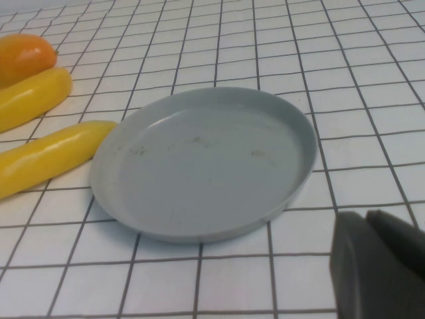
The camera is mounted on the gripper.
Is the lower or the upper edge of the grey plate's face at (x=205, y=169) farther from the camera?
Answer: upper
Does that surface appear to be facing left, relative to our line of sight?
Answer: yes
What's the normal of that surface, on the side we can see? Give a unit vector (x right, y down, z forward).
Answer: [-0.15, -0.75, -0.64]
